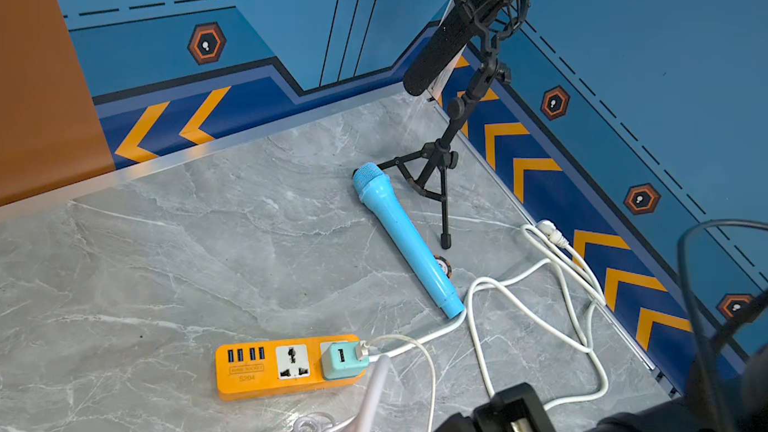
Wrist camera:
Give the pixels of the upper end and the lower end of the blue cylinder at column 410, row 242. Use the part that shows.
column 361, row 166 and column 457, row 315
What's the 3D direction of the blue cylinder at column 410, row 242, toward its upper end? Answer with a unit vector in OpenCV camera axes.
x=-0.56, y=-0.79, z=0.26
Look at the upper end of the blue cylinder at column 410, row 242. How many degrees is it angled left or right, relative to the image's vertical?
33° left.
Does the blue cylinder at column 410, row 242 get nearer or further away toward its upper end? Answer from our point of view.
Further away.
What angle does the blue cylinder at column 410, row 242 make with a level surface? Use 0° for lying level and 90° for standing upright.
5°.
